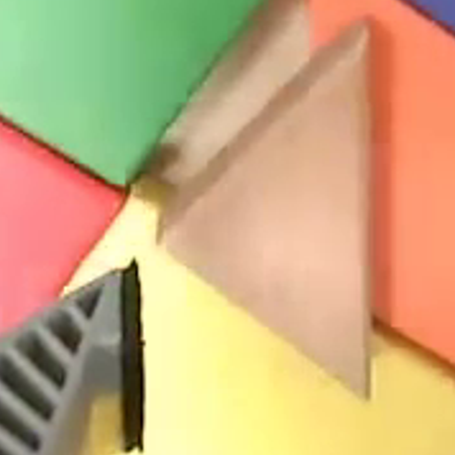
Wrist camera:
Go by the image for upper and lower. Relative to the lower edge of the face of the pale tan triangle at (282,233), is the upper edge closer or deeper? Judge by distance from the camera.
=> closer
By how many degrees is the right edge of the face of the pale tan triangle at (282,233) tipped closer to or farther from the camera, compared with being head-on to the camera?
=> closer by 5 deg
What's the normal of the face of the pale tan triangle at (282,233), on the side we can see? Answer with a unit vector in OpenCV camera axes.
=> x=-0.12, y=0.43, z=-0.89
